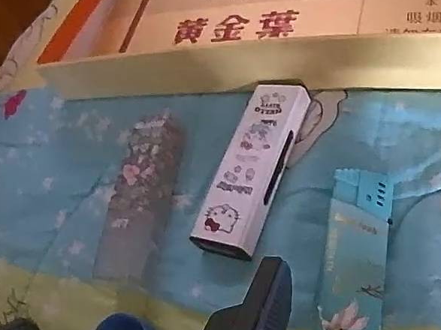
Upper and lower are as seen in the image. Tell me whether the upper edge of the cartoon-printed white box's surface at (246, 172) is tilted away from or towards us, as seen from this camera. away
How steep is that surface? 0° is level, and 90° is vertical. 3°
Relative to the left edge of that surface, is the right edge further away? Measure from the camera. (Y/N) N
